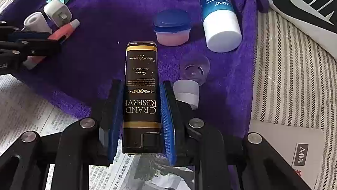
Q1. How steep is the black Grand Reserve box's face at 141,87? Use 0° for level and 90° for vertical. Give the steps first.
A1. Normal (right, down, forward): [0.11, -0.40, -0.91]
Up: [-0.03, -0.35, -0.94]
Result: 9°.

